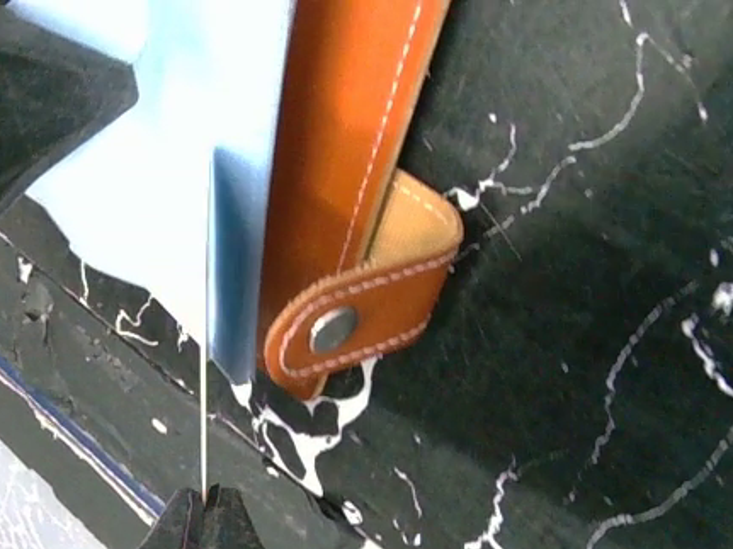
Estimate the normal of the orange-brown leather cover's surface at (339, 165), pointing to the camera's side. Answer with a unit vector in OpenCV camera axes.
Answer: [-0.38, 0.45, -0.81]
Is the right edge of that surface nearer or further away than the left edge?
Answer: Nearer.
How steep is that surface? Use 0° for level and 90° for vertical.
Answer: 13 degrees.
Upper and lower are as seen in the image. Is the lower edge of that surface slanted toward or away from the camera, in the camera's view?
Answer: Away.
